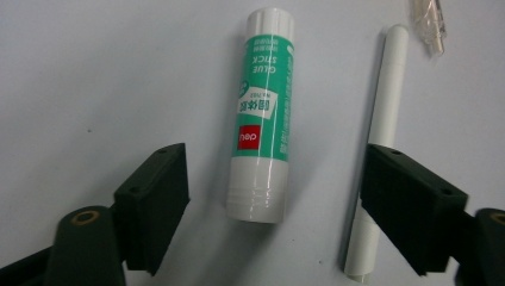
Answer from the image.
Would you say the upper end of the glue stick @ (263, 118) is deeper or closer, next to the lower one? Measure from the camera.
Deeper
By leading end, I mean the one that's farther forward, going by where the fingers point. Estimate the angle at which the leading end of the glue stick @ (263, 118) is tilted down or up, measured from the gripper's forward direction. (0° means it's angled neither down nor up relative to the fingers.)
63 deg up
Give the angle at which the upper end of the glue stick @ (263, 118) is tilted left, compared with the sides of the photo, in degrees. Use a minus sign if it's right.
-5
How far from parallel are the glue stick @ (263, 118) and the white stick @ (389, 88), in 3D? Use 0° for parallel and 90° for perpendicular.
11 deg
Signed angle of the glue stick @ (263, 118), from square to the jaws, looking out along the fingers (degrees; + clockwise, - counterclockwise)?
6
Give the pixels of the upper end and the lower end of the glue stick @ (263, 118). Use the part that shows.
(273, 8) and (253, 221)
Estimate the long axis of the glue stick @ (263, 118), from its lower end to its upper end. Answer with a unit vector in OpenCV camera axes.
x=0.10, y=-0.98, z=0.16
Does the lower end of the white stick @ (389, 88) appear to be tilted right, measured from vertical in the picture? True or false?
False
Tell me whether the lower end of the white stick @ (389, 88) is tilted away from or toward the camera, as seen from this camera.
Toward
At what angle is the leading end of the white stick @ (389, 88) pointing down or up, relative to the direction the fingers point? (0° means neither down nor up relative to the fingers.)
60 deg up
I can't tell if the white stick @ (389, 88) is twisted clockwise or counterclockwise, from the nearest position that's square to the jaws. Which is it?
Clockwise
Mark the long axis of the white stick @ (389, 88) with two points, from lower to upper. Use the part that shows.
(379, 145) and (400, 25)
